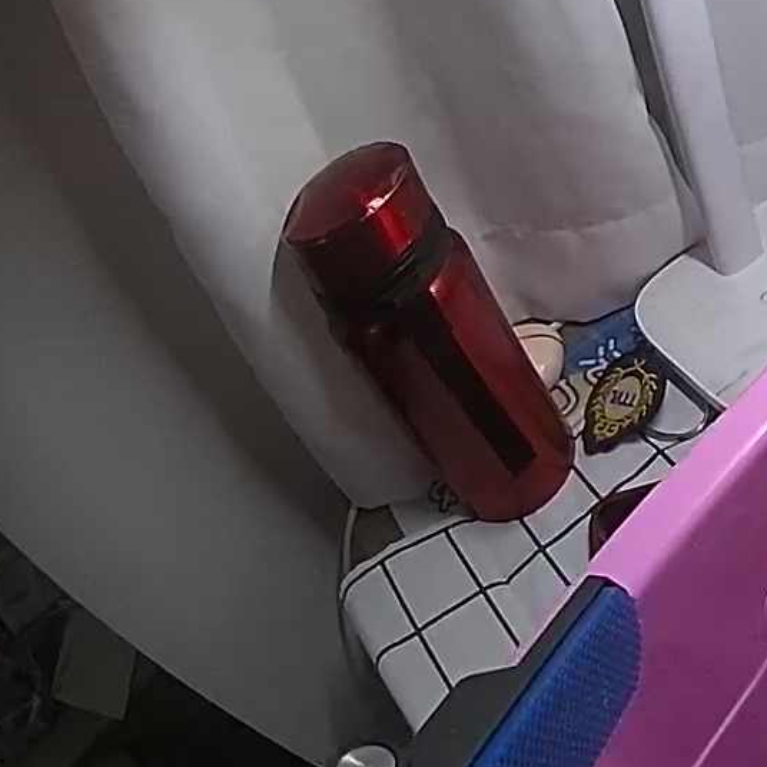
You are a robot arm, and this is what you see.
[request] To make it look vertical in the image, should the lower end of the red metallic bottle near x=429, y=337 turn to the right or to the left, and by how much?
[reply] turn it to the left by 31°
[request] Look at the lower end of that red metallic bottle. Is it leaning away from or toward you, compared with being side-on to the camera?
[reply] away from me
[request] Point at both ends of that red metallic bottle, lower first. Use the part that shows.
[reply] x=542, y=505 and x=331, y=161
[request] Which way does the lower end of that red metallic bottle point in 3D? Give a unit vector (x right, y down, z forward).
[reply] [0.52, 0.69, 0.49]
